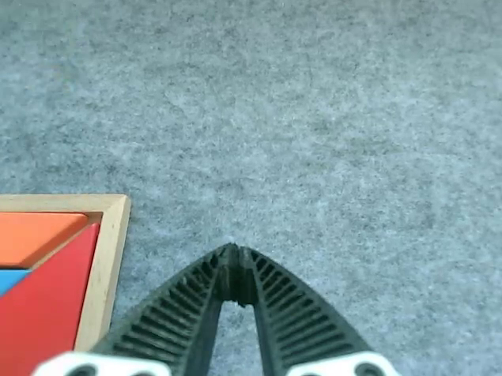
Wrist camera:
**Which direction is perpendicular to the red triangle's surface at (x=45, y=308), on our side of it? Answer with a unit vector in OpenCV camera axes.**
(-0.02, -0.43, -0.90)

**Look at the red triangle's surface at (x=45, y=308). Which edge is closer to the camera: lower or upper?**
Lower.

